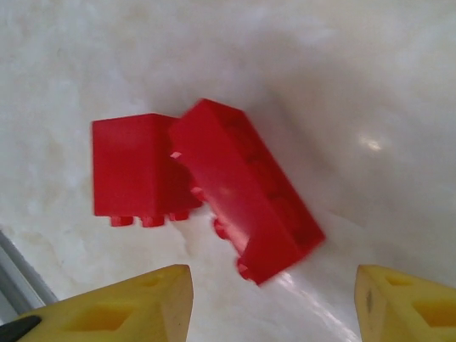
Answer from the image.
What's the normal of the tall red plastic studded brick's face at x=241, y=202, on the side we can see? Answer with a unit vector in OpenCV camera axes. (-0.49, 0.01, -0.87)
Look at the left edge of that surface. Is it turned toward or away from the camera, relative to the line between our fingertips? Away
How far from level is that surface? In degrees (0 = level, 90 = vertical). 1 degree
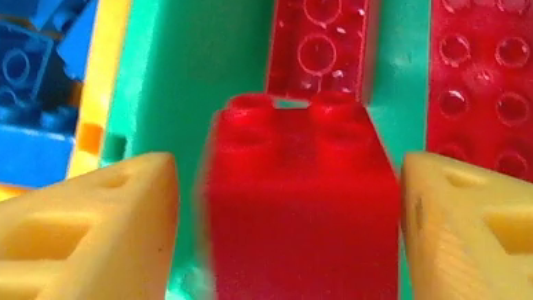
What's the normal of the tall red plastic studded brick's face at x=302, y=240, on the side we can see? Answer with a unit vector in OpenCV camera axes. (-0.09, 0.52, -0.85)
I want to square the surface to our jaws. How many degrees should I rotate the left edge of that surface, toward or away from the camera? Turn it toward the camera by 4 degrees
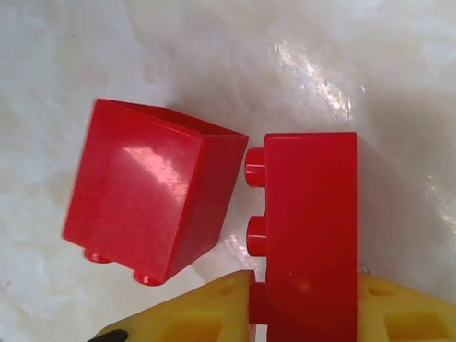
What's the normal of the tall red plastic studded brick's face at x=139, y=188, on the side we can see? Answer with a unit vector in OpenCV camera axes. (-0.37, 0.09, -0.92)
